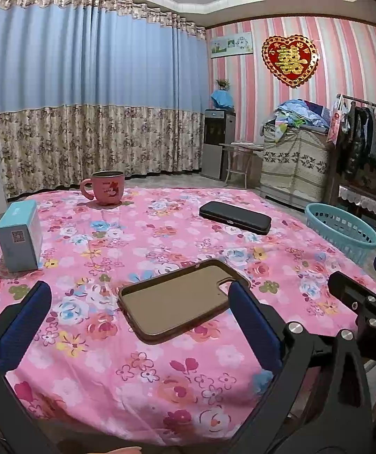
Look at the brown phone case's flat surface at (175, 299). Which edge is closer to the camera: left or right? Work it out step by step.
Normal (right, down, forward): (0.11, -0.91, -0.40)
Result: left
